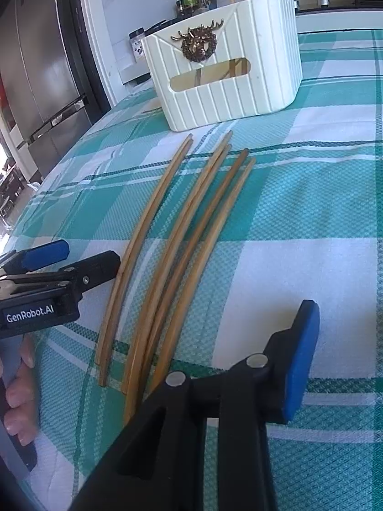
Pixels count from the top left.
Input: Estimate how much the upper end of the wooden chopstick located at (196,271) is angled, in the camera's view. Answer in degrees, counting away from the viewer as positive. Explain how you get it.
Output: Ends: upper (254,158); lower (156,390)
Axis, lower to upper (right, down, forward): (0.42, -0.81, 0.42)
Result: 28
